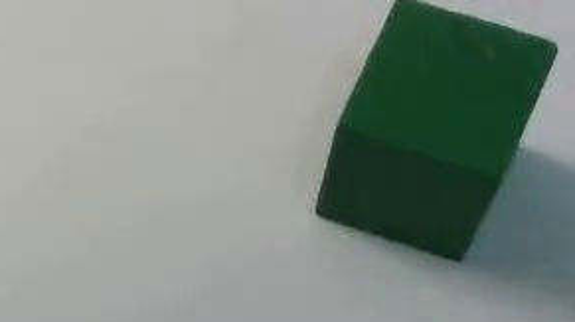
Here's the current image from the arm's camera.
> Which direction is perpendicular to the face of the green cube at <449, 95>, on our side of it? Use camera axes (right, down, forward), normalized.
x=0.10, y=-0.55, z=-0.83
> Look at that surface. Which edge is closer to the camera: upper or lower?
Lower
